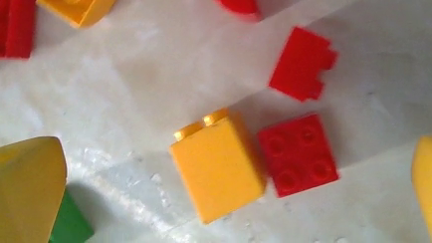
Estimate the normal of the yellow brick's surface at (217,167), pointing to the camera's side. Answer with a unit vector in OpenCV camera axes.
(-0.18, 0.11, -0.98)

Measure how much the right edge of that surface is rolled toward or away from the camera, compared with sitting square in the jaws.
8 degrees toward

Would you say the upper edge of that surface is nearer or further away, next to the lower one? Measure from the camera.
nearer

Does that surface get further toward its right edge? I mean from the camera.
nope

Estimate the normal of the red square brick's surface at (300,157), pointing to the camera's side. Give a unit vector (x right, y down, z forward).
(-0.20, 0.03, -0.98)

